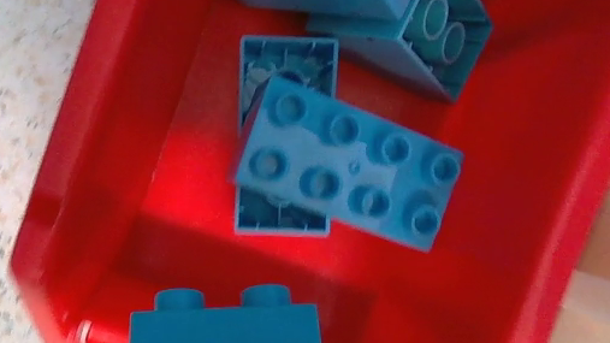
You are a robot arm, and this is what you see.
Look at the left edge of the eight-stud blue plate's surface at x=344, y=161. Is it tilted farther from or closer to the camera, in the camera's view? Closer.
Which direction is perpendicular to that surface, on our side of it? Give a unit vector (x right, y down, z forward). [0.25, 0.00, -0.97]
